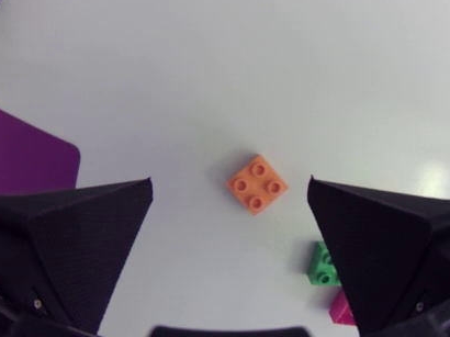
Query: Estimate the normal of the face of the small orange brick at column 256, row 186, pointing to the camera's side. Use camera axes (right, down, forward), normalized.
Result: (-0.10, 0.05, -0.99)
